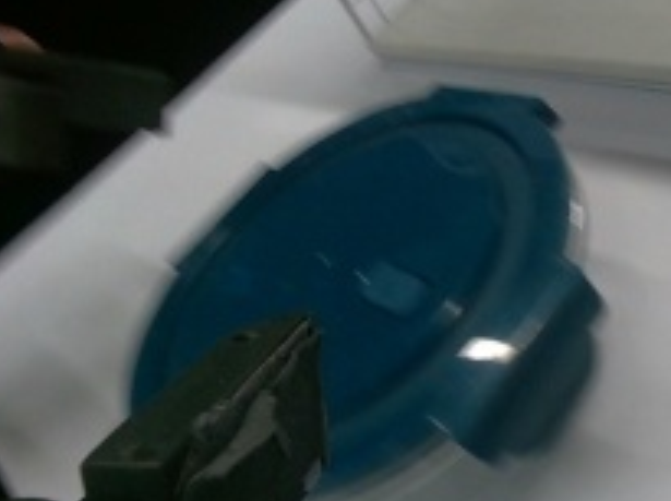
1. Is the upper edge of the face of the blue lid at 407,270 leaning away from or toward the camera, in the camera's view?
away
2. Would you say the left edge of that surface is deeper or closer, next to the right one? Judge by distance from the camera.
deeper
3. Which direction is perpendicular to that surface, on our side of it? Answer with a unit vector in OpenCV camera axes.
x=-0.57, y=-0.58, z=-0.58
